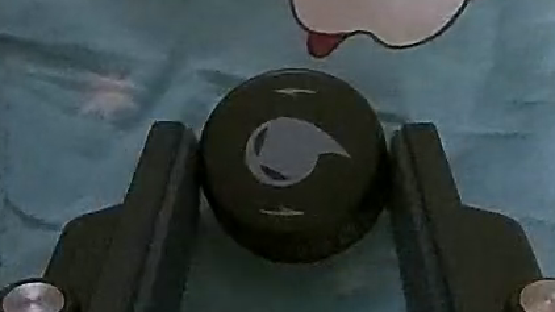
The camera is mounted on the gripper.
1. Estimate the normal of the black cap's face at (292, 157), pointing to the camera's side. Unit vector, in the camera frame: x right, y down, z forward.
(-0.09, -0.41, -0.91)
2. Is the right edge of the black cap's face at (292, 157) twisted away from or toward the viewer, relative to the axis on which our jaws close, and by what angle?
toward by 4°
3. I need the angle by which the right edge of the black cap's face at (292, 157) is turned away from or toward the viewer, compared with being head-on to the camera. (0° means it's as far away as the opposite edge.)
toward by 5°
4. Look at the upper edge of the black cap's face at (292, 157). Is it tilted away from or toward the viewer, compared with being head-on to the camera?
away
